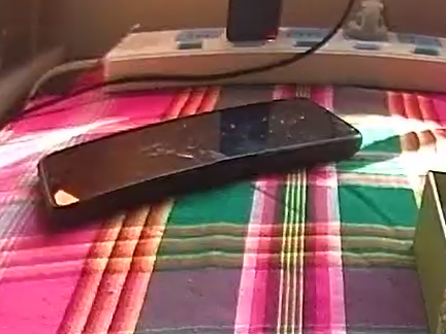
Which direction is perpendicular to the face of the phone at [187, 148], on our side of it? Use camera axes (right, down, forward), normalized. x=-0.03, y=-0.90, z=-0.43
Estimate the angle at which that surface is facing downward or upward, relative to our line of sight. 67 degrees upward
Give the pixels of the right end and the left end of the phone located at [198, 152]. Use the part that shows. [360, 123] and [41, 198]
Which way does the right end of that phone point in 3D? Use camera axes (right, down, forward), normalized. x=0.94, y=-0.17, z=0.31
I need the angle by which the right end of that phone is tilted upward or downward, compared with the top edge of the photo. 13 degrees upward
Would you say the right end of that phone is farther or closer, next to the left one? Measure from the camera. Farther
